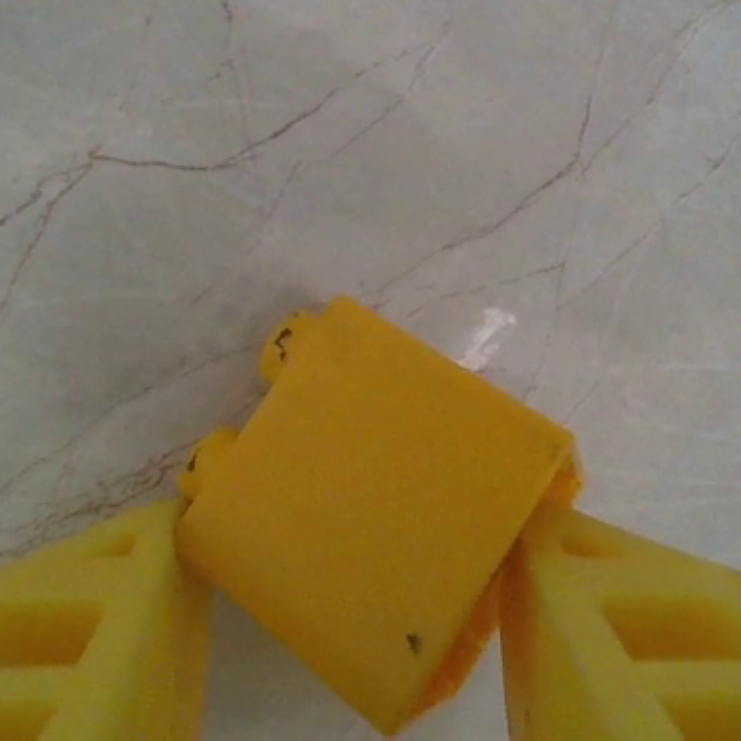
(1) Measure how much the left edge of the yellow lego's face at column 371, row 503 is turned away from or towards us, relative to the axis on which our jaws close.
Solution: away from us by 6°
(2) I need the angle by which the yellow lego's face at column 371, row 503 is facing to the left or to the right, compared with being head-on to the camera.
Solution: to the left by 4°
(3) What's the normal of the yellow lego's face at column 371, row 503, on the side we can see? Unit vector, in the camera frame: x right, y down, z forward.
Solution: x=-0.07, y=-0.21, z=-0.98
